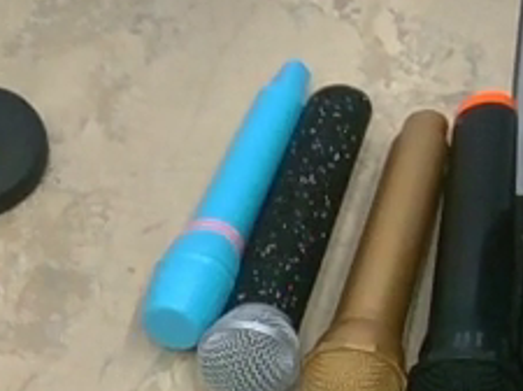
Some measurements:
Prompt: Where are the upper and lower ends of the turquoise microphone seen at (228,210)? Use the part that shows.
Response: (298,61) and (163,345)

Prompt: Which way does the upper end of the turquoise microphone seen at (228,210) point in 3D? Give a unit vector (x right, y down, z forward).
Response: x=0.24, y=-0.61, z=0.76

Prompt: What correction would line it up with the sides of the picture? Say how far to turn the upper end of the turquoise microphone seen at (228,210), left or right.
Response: turn it left by 25°

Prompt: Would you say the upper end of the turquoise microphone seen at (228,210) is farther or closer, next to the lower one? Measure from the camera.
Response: farther

